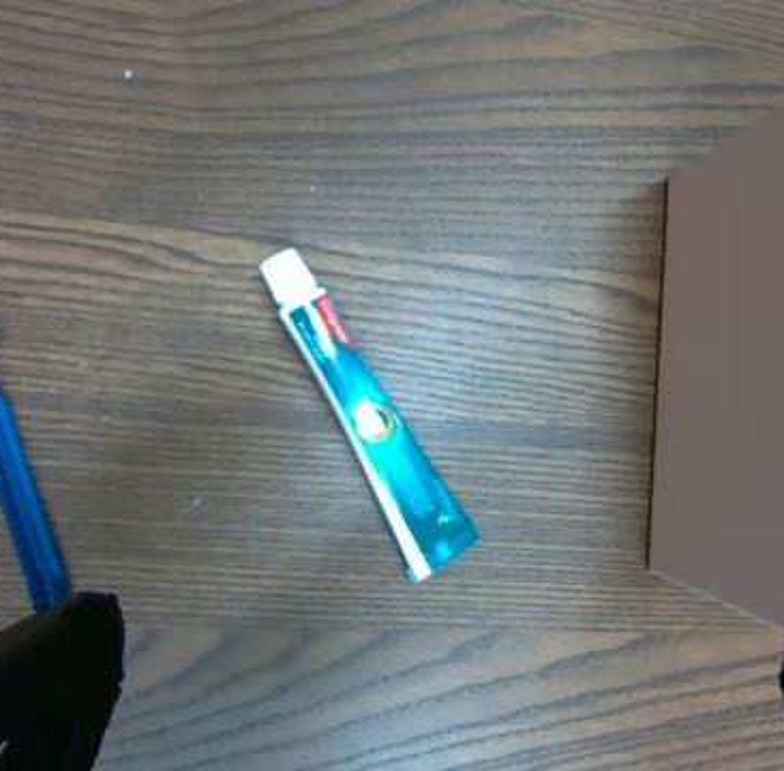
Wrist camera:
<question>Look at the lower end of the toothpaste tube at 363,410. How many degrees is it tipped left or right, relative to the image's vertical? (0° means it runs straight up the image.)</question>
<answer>30° right</answer>
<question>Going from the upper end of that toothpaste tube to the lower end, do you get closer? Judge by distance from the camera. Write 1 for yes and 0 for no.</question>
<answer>0</answer>
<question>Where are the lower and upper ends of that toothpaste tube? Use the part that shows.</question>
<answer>451,562 and 273,256</answer>
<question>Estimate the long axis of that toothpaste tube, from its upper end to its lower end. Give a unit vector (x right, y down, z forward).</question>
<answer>[0.49, 0.86, 0.13]</answer>
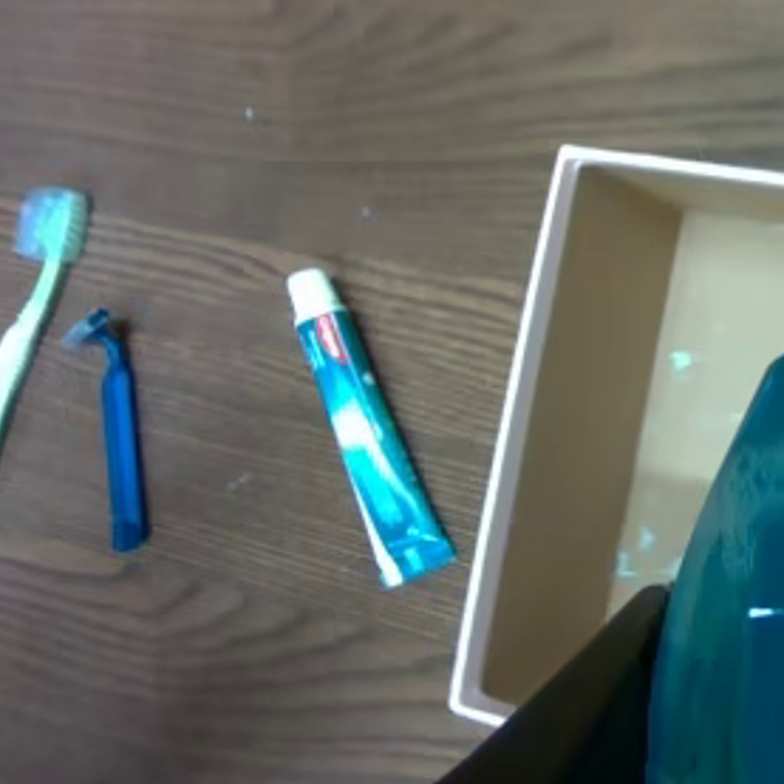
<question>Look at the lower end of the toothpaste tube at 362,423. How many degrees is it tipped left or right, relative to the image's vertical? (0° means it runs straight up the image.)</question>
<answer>21° right</answer>
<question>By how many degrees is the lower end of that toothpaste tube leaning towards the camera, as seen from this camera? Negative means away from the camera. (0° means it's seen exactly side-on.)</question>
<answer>8</answer>
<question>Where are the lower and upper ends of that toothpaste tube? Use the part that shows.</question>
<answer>420,573 and 304,270</answer>
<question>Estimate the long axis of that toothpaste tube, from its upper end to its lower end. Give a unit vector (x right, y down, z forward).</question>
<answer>[0.34, 0.93, -0.15]</answer>
